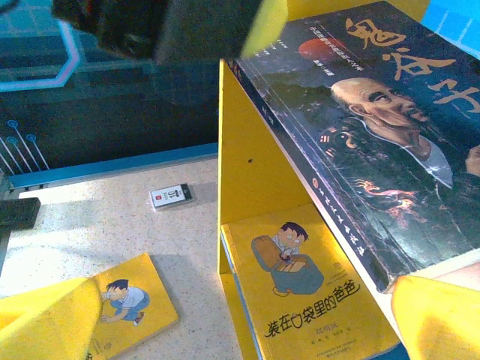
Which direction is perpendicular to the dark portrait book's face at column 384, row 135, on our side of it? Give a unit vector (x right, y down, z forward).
(-0.05, -0.63, -0.78)
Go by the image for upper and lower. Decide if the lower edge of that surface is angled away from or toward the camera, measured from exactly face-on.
toward
